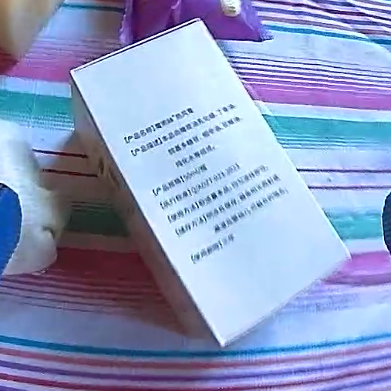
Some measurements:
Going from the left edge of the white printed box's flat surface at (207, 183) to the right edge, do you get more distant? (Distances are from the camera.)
yes
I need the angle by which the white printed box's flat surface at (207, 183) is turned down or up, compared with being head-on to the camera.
up by 14 degrees
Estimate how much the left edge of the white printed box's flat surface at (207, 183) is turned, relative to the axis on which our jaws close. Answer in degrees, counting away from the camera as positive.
-11
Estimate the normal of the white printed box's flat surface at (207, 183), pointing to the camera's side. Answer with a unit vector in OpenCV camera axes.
x=0.17, y=-0.22, z=-0.96
